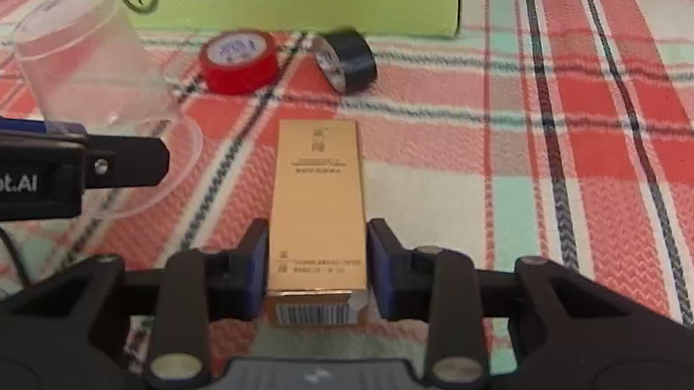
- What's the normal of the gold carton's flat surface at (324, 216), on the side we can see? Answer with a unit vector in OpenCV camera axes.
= [-0.03, -0.68, -0.74]
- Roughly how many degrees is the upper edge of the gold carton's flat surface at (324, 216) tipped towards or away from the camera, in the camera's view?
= away by 40 deg
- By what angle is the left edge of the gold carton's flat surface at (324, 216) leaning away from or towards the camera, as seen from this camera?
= away by 5 deg
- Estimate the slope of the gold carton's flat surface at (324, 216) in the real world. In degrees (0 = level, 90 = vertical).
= 3 deg
